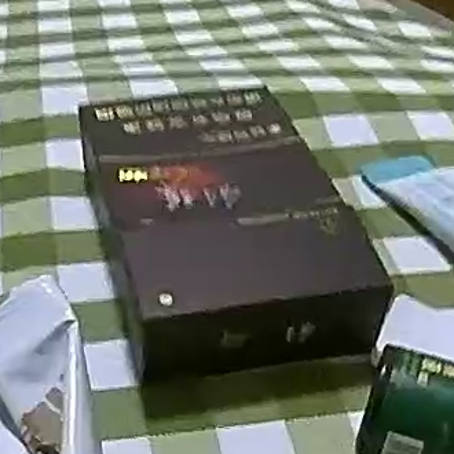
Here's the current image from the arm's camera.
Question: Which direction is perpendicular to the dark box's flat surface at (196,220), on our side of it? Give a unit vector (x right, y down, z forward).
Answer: [0.05, -0.81, -0.59]

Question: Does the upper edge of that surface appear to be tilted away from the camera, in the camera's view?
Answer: Yes

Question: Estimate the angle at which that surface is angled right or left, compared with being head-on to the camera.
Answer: Right by 3 degrees

